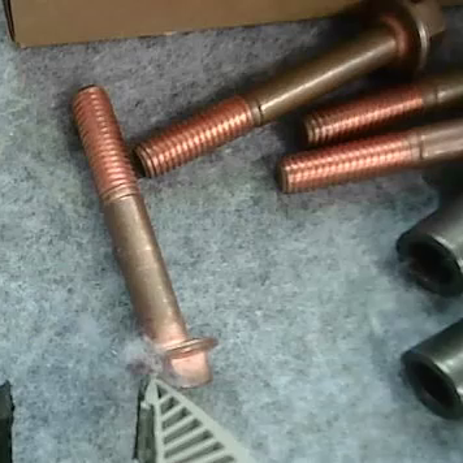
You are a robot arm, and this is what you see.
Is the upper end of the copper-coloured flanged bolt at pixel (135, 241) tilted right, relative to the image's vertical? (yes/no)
No.

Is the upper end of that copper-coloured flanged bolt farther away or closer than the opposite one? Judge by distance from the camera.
Farther away.

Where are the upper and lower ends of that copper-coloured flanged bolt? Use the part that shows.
(84, 88) and (185, 389)

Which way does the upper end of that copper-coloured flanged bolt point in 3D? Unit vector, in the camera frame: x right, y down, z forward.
[-0.34, -0.91, 0.24]

